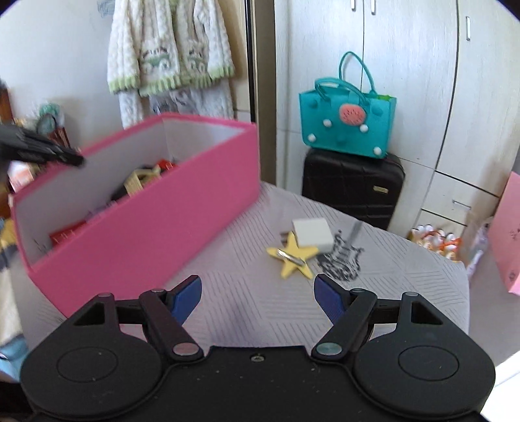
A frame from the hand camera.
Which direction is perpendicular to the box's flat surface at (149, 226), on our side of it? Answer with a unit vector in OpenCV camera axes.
[0.84, 0.32, -0.43]
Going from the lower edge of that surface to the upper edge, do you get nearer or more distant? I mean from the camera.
nearer
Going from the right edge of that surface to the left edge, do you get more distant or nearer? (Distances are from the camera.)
nearer
